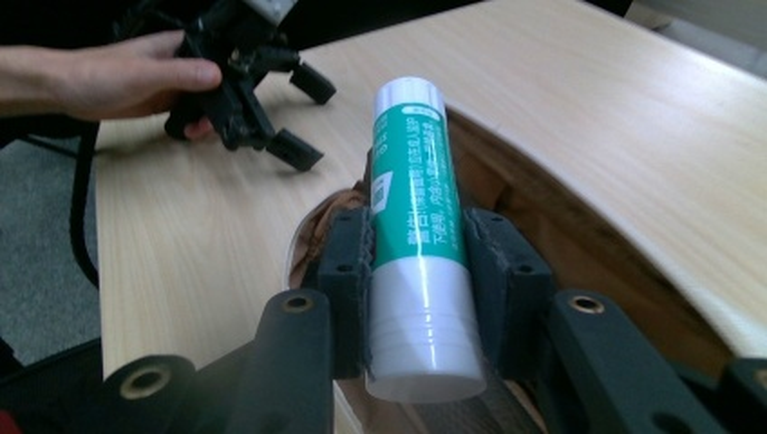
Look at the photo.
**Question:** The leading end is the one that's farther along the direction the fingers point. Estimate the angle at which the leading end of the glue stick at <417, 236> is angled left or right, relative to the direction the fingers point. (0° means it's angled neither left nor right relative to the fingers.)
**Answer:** 1 degree right

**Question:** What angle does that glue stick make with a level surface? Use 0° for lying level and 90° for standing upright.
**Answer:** 5 degrees

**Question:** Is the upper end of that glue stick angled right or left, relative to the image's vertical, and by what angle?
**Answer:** 2 degrees left

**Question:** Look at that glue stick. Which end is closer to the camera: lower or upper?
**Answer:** lower

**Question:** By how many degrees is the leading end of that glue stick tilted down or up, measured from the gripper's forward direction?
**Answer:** 37 degrees up

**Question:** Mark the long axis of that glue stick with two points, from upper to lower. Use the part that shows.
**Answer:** <410, 76> and <423, 402>

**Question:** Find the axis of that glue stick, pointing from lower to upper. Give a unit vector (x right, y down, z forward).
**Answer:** (0.02, -0.82, 0.58)

